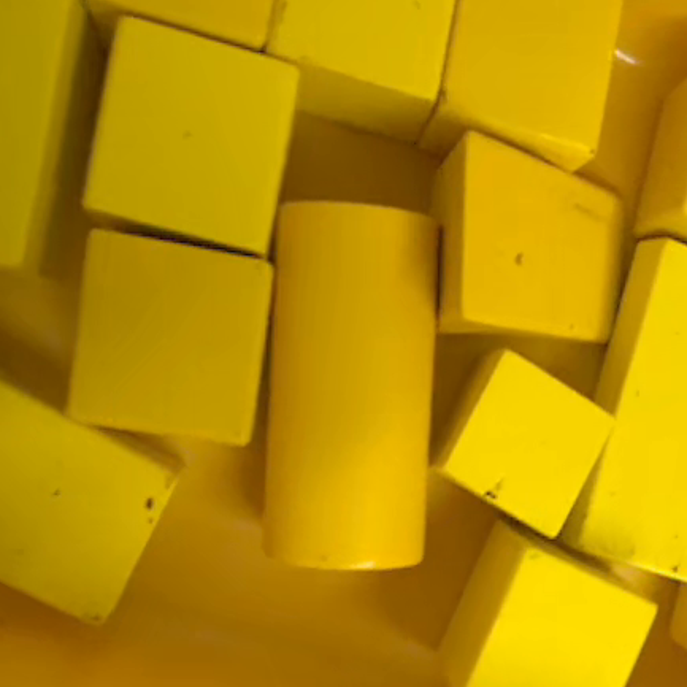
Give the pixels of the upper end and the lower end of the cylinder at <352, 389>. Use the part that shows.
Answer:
<363, 204> and <341, 571>
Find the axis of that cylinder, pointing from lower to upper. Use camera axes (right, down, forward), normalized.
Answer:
x=0.07, y=-1.00, z=0.01
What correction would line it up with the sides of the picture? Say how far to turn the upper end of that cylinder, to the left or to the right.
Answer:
turn it to the left by 3°
